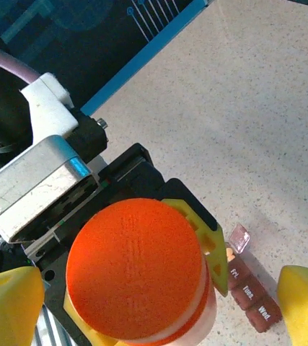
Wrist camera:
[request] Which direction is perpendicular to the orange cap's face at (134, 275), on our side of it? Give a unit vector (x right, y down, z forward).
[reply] (-0.14, -0.50, -0.86)
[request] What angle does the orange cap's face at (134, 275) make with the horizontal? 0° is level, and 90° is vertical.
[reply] 20 degrees
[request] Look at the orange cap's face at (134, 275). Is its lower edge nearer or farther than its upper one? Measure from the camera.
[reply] nearer
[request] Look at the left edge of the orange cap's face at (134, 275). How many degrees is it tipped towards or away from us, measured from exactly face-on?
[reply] away from us by 12 degrees
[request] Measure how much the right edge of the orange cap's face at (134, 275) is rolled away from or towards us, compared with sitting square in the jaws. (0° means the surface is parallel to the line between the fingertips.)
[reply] towards us by 7 degrees
